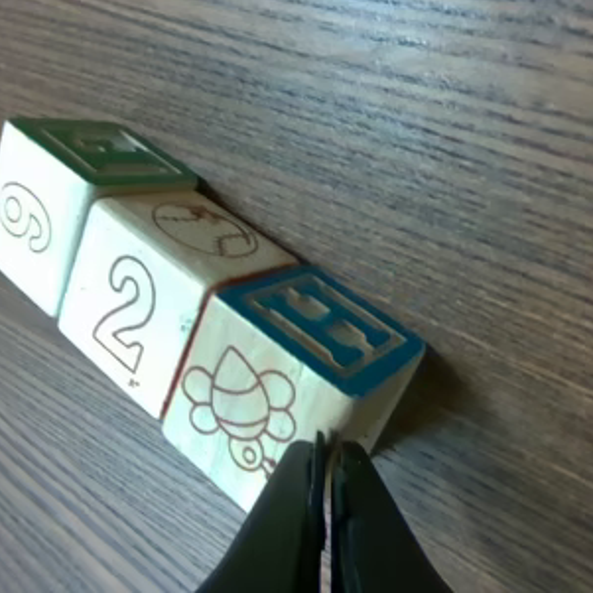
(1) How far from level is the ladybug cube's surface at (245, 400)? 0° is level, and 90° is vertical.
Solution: 2 deg
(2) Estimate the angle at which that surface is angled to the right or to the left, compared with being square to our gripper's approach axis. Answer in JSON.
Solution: {"direction": "left", "degrees": 31}
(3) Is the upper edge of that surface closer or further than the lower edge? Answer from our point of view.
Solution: closer
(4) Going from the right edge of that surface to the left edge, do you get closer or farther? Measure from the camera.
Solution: farther
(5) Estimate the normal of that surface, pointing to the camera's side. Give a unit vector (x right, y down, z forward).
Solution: [-0.55, 0.16, -0.82]
